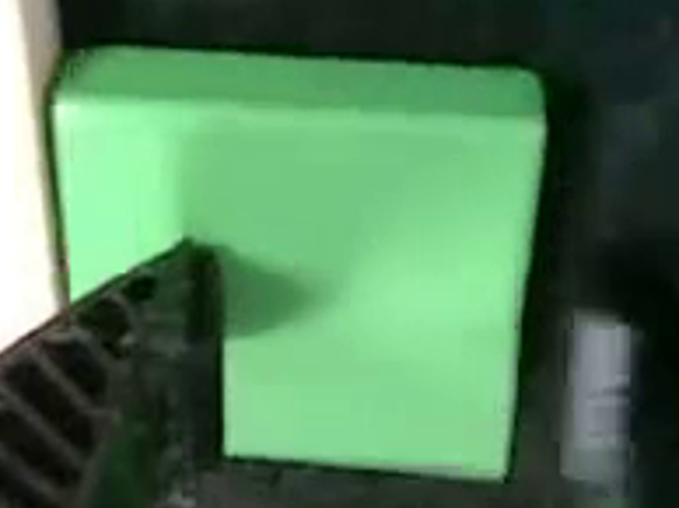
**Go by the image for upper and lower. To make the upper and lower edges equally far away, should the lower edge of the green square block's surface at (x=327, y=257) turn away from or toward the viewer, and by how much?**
Turn it toward the viewer by 43 degrees.

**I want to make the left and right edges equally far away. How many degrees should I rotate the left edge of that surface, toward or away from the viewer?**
Turn it toward the viewer by 6 degrees.

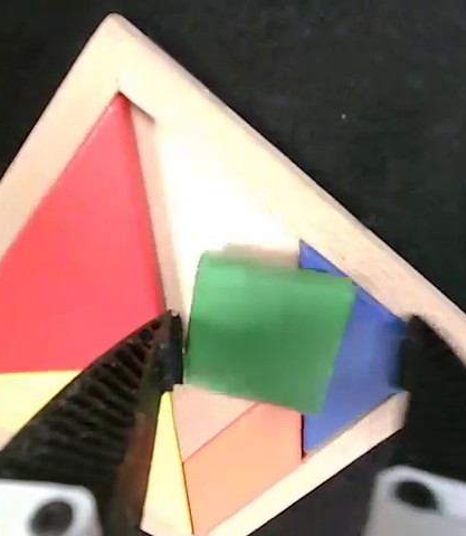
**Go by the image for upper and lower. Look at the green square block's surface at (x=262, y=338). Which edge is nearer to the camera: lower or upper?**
Upper.

